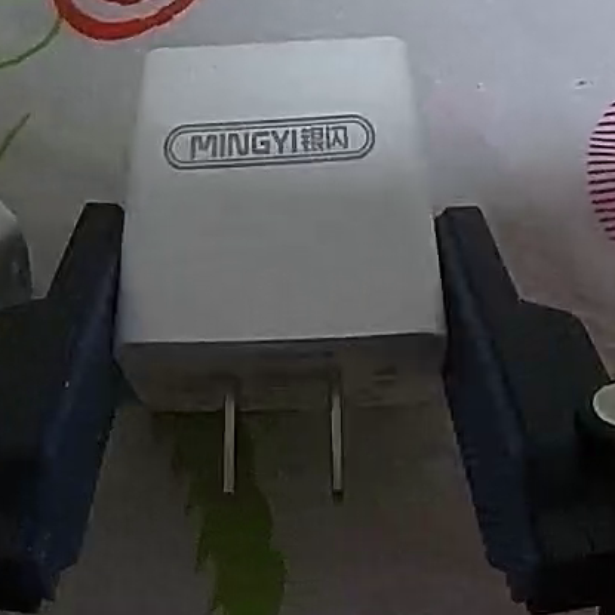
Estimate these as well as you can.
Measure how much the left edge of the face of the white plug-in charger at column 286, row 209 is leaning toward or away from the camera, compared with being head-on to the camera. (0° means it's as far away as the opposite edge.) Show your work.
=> Normal (right, down, forward): x=-0.05, y=-0.40, z=-0.91
Result: 4° away
